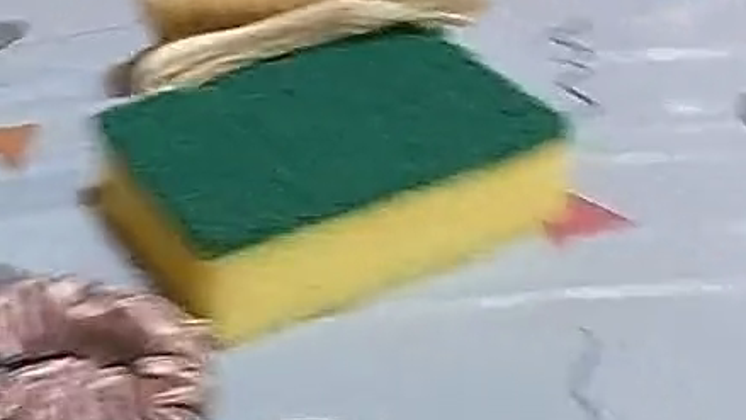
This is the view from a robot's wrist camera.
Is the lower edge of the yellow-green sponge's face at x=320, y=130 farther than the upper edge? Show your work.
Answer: Normal (right, down, forward): x=0.00, y=-0.80, z=-0.60
Result: no
